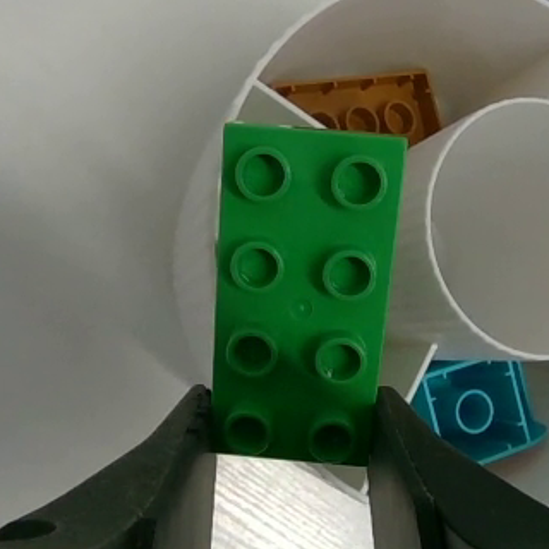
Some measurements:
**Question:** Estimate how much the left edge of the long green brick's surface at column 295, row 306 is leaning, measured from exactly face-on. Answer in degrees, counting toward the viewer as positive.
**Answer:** -2

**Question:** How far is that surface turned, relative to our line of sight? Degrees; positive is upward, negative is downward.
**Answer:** -12

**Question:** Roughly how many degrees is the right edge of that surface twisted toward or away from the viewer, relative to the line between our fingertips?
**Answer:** 2° toward

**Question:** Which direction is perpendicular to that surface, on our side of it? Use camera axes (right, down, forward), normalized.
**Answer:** (-0.07, 0.16, -0.99)

